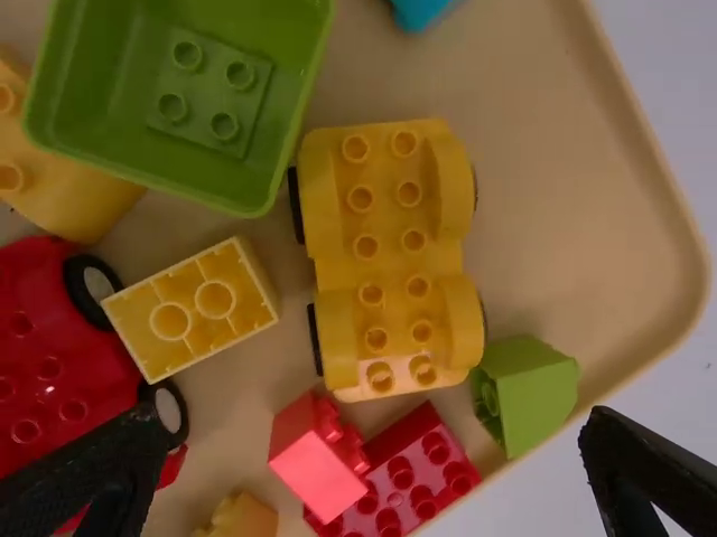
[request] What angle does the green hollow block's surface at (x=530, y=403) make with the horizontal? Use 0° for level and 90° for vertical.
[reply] 3 degrees
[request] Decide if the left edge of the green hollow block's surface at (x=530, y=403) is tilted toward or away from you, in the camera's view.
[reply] Toward me
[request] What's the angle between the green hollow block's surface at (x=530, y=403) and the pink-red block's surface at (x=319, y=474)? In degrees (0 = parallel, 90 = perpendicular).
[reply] 2 degrees
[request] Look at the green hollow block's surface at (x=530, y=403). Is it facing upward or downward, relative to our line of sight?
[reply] Downward
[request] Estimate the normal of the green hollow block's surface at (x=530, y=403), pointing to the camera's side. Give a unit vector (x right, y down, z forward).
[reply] (0.11, 0.09, -0.99)
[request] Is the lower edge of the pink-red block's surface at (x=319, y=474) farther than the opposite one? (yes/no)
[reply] Yes
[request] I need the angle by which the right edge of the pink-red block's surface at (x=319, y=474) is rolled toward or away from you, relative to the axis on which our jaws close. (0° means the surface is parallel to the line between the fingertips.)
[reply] Away from me by 9 degrees
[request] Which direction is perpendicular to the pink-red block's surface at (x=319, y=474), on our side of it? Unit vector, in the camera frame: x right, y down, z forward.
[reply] (0.14, 0.11, -0.98)
